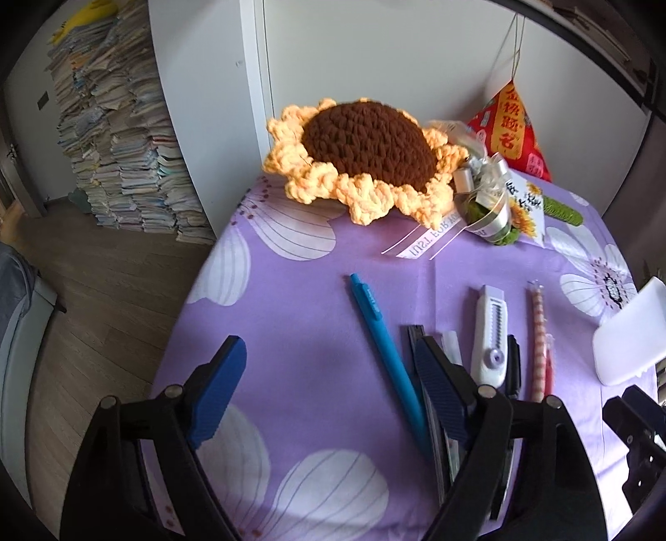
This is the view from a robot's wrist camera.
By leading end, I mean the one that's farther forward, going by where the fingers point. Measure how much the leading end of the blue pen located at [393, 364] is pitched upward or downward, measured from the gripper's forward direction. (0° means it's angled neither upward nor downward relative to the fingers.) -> Up by 40 degrees.
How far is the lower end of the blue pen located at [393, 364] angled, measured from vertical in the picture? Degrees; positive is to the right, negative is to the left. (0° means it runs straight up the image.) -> 24
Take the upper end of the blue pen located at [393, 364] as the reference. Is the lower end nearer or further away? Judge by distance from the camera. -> Nearer.
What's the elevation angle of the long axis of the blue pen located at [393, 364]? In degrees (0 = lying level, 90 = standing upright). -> 1 degree.
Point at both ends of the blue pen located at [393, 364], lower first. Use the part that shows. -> [432, 454] and [353, 273]
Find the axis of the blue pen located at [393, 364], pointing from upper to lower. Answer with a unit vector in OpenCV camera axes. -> [0.32, 0.78, -0.54]
